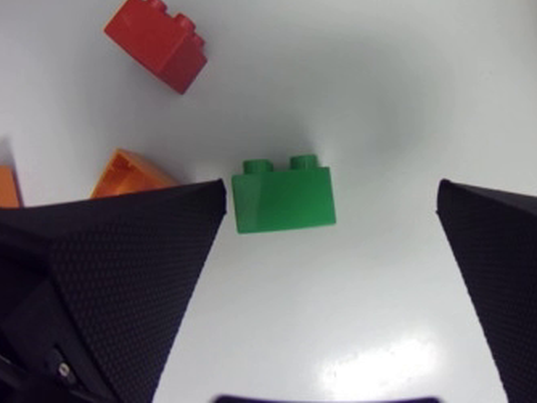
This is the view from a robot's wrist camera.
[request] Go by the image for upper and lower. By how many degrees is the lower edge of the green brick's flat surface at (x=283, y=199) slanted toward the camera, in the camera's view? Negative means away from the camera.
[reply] -4
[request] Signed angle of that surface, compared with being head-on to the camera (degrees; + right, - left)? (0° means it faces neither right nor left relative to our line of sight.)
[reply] -2
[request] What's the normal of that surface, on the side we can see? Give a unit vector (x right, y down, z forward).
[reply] (-0.08, 0.07, -0.99)
